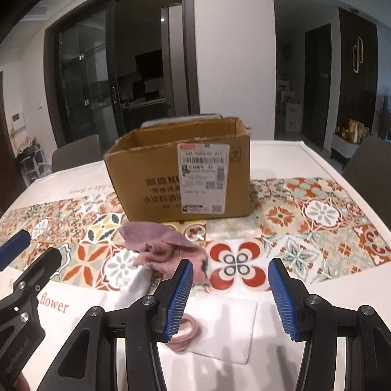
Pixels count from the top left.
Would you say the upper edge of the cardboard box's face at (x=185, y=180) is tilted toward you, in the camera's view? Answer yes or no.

Yes

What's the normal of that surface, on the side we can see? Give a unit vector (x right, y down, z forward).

(-0.06, 0.57, -0.82)

